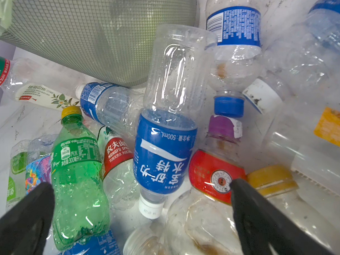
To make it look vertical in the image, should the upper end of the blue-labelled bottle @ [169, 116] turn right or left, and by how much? Turn it 11 degrees left.
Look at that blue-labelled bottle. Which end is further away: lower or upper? The lower end.
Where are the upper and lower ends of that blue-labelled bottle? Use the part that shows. [187, 26] and [148, 217]
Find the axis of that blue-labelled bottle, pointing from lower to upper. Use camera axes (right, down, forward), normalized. (0.22, -0.94, -0.25)
